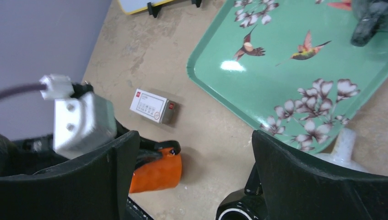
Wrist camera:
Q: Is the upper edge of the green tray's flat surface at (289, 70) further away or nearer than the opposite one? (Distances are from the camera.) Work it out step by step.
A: Normal (right, down, forward): x=-0.56, y=-0.21, z=-0.80
Result: further away
